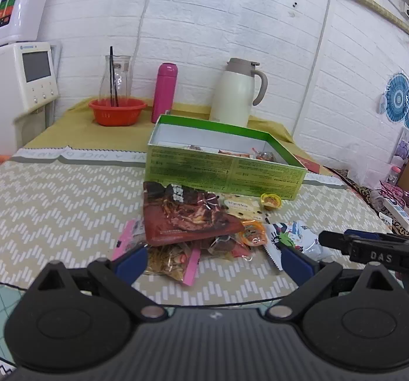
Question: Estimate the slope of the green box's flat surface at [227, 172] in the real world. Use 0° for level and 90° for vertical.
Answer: 89 degrees

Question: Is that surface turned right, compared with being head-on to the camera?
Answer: Yep

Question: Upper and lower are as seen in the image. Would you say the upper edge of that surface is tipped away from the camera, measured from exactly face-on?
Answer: Nope

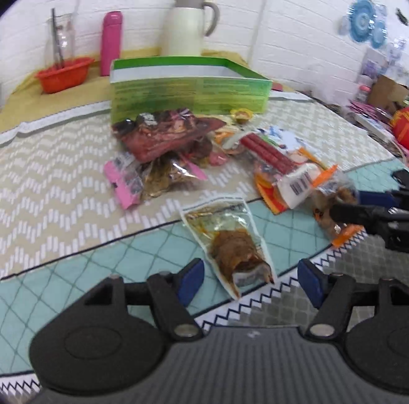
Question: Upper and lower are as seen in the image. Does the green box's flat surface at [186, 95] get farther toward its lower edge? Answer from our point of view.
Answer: Yep

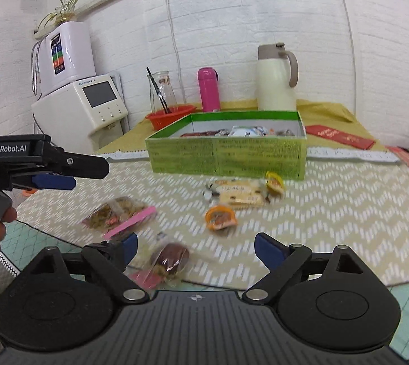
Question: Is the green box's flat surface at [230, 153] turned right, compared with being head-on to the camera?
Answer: Nope

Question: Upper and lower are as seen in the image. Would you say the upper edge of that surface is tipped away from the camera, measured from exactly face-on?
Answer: Nope

